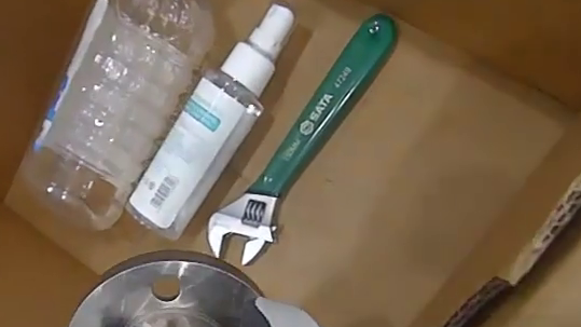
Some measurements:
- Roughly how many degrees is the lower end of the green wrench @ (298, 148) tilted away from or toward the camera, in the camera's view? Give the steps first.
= Ends: lower (220, 259); upper (390, 17)
Axis, upper to lower (right, down, forward): (-0.58, 0.81, 0.04)
Result: 1° away
